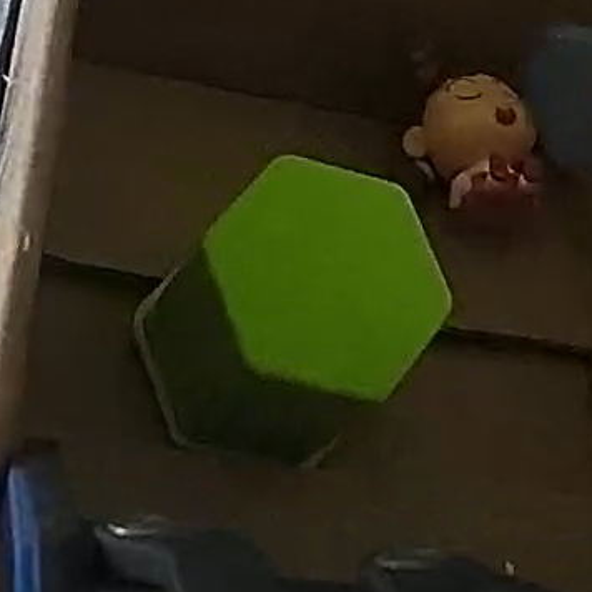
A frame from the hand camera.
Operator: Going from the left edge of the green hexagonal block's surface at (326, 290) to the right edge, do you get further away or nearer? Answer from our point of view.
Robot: Further away.
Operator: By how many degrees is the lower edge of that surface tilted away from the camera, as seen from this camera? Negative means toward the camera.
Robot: -21
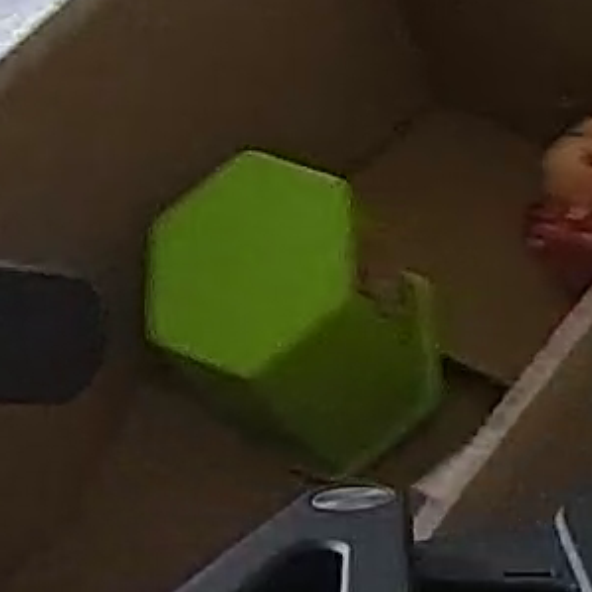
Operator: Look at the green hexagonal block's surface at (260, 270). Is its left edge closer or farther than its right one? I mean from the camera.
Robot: Farther.
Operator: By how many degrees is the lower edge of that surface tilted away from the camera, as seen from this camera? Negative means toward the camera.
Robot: -33
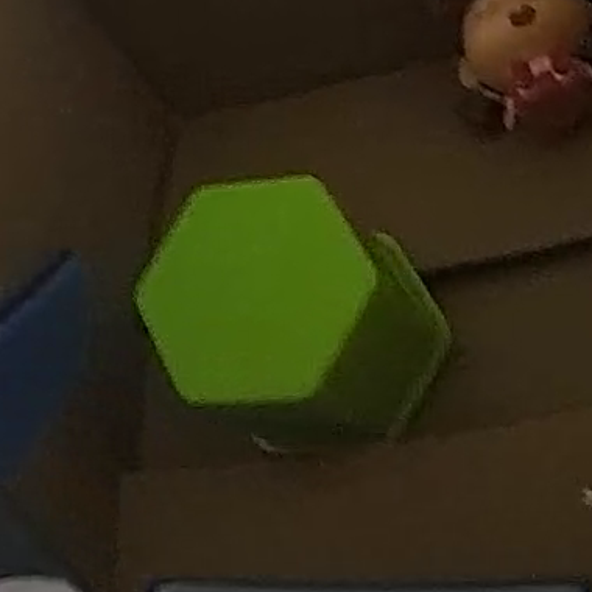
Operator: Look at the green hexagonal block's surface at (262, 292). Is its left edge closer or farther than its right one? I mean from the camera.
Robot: Farther.
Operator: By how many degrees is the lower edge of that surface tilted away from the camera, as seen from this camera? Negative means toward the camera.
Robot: -18
